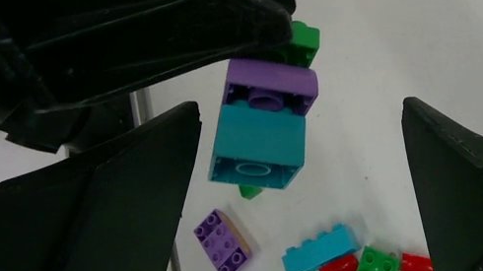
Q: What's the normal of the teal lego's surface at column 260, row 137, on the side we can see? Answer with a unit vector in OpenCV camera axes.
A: x=0.07, y=-0.28, z=-0.96
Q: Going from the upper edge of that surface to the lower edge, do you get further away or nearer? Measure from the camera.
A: Nearer
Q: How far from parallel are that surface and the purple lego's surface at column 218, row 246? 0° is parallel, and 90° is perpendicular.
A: 29°
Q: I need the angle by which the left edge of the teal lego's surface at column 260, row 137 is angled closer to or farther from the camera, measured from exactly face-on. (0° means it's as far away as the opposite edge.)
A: Closer to the camera by 7°
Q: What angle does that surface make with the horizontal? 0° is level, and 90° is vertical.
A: 32°
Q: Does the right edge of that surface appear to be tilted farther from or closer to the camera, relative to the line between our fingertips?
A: Farther from the camera
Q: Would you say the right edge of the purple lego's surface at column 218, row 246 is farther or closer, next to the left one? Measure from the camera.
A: Closer
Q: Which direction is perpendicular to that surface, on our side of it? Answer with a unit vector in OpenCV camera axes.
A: x=-0.42, y=-0.33, z=-0.84
